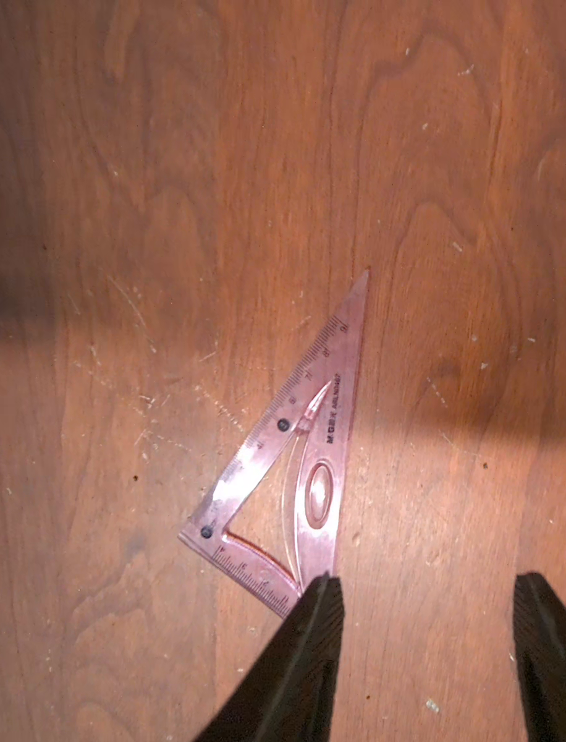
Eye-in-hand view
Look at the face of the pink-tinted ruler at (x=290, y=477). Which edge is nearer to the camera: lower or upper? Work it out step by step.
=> Normal (right, down, forward): x=-0.38, y=0.18, z=-0.91
Result: Upper.
